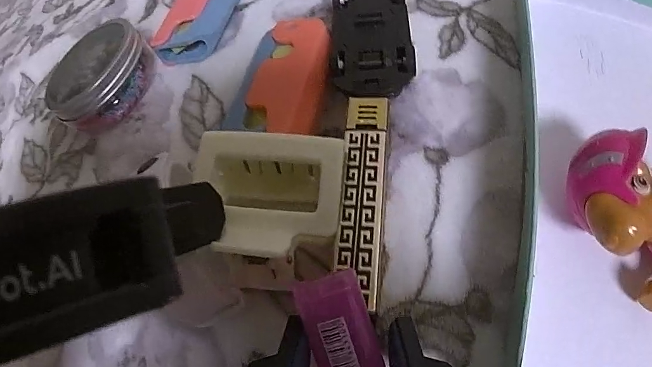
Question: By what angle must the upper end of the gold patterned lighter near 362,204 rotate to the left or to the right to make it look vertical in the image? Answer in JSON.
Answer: {"turn": "left", "degrees": 1}

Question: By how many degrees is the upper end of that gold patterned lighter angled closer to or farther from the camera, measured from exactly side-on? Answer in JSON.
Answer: {"direction": "farther", "degrees": 23}

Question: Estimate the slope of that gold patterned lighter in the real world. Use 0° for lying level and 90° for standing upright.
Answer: 1 degree

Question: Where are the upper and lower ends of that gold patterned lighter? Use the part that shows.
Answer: 363,97 and 361,311

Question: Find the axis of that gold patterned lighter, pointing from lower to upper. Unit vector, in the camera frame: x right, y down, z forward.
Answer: (0.04, -0.91, 0.41)

